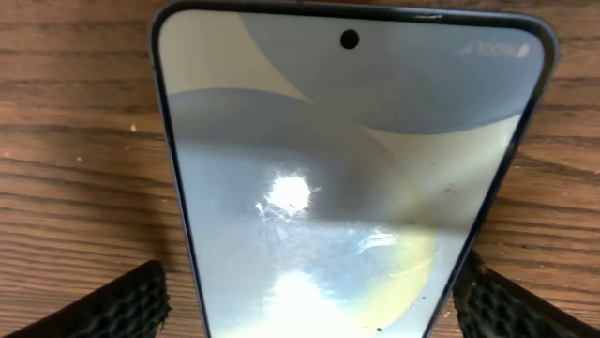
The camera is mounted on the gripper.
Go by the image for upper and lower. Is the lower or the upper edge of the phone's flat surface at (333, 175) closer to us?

Upper

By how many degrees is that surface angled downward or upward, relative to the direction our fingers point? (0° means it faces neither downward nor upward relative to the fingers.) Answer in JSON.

{"direction": "down", "degrees": 3}

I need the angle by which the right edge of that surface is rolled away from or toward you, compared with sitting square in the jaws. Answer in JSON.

{"direction": "toward", "degrees": 2}

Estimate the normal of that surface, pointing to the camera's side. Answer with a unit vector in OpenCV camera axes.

x=-0.05, y=0.48, z=-0.88

